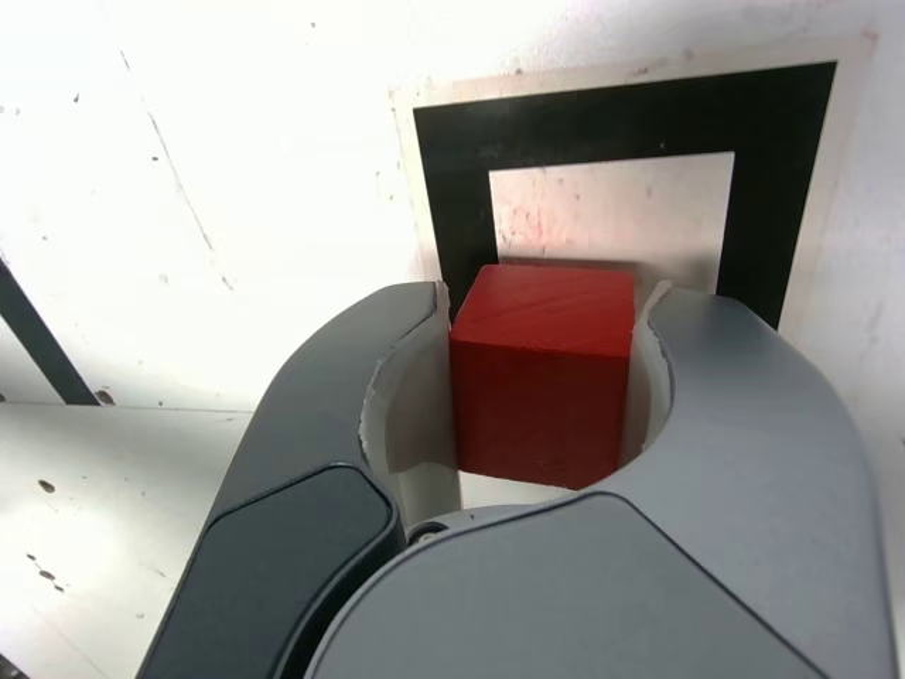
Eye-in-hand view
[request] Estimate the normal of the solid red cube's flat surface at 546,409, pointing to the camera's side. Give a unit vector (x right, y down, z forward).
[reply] [-0.26, 0.43, -0.86]
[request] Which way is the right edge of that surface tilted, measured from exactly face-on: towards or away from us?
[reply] Towards us
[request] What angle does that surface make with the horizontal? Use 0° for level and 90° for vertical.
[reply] 10 degrees
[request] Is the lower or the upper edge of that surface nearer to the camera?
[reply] The upper edge
